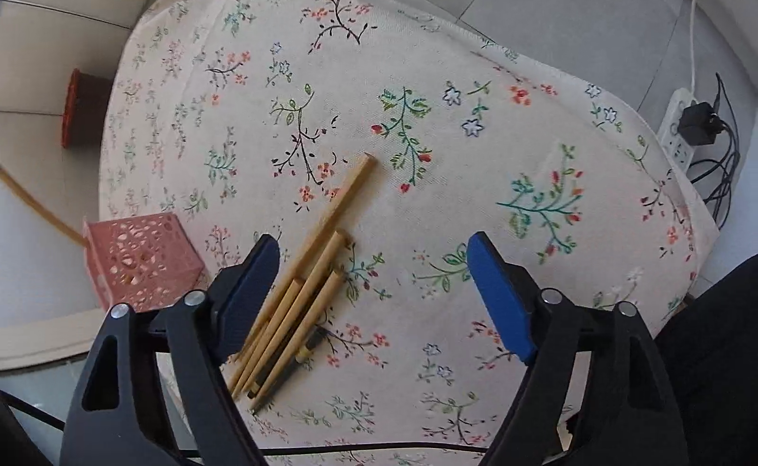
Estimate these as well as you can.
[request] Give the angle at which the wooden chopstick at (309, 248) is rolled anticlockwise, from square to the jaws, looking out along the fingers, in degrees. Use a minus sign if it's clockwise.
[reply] -34
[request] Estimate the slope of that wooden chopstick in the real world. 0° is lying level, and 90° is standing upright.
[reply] 0 degrees
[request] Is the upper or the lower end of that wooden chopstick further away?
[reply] lower
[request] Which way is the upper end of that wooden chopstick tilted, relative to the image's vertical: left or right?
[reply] right
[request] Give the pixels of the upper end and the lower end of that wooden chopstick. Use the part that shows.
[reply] (372, 156) and (247, 339)
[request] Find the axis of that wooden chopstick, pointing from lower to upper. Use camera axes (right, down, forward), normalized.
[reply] x=0.56, y=-0.72, z=-0.40
